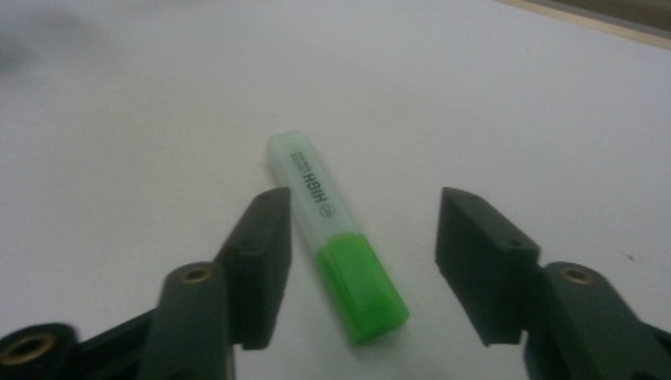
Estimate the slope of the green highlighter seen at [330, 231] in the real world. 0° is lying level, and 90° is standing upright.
3 degrees.
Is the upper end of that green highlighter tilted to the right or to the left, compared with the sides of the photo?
Left.
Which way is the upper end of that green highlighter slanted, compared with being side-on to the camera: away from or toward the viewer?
Away.
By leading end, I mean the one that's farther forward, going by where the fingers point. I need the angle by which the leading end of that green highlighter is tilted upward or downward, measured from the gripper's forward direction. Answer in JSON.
{"direction": "up", "degrees": 29}
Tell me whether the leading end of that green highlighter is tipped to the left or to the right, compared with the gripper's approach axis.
Left.
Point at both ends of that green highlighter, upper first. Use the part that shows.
[282, 132] and [380, 337]
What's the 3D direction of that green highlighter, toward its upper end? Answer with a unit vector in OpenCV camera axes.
[-0.37, -0.68, 0.64]
